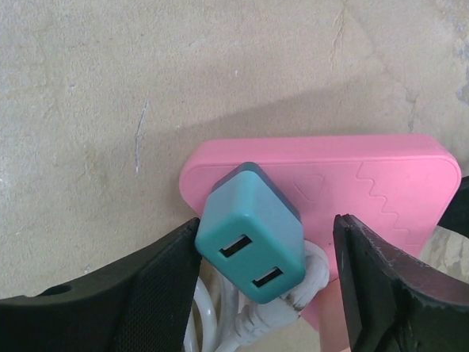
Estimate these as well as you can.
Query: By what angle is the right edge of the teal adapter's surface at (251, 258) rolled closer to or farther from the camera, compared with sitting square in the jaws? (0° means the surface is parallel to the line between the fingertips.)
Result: 4° farther from the camera
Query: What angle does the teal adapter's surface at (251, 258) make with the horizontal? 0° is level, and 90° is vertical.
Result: 34°
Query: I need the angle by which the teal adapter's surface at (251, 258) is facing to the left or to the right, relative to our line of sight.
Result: 2° to the left
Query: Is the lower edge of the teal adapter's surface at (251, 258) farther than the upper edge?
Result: yes
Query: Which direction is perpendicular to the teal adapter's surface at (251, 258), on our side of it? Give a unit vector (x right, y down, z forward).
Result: (-0.07, 0.49, -0.87)
